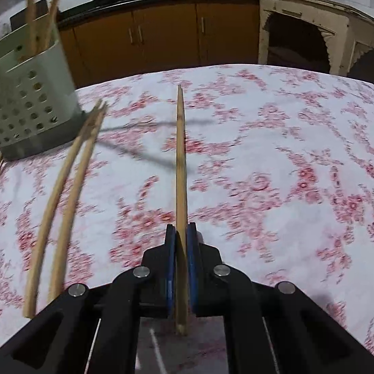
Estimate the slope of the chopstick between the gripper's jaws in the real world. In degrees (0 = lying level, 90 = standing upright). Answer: 1°
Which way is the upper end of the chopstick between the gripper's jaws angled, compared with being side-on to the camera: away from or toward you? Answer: away
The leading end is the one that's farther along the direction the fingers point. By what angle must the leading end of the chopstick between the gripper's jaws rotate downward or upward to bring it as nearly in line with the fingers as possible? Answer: turn it down by 34°
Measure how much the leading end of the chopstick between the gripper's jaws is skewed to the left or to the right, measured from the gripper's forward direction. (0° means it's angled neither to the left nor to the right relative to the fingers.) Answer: left by 1°
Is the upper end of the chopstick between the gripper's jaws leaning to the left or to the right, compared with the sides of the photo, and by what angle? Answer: left by 1°
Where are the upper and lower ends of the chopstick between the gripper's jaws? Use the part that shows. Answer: 180,85 and 182,335
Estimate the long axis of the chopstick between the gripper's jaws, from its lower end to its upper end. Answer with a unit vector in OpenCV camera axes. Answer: (-0.02, -0.78, 0.62)
